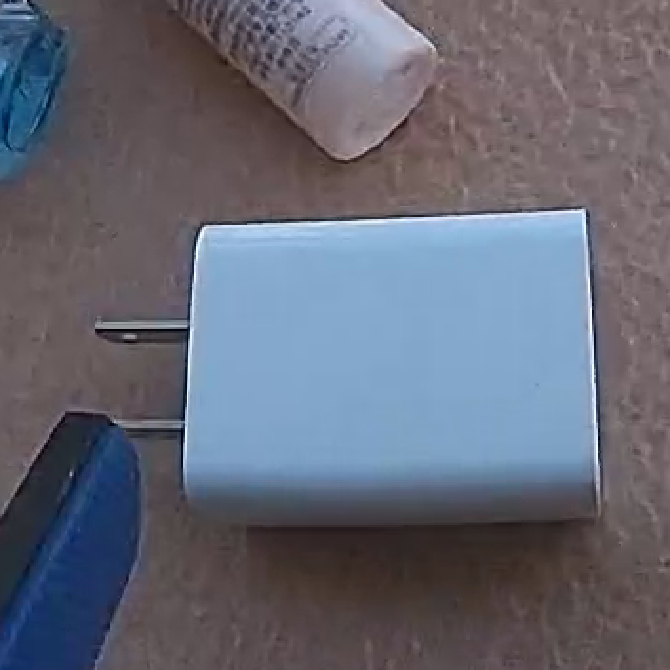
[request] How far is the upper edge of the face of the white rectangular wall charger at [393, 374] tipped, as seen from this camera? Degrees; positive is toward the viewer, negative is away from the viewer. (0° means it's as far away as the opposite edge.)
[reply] -13
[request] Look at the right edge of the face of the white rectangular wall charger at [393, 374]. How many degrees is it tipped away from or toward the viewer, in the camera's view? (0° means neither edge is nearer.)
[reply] toward the viewer by 10 deg
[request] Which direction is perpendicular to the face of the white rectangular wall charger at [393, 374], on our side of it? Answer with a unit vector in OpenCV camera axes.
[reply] (-0.22, -0.25, -0.94)
